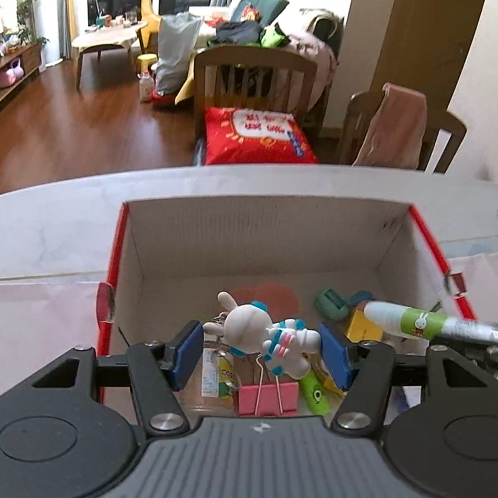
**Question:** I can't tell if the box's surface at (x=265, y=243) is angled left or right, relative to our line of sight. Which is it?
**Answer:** Right.

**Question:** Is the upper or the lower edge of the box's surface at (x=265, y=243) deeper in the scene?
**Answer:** Lower.

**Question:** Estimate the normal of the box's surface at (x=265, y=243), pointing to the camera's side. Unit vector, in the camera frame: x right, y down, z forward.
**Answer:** (0.12, 0.70, -0.71)

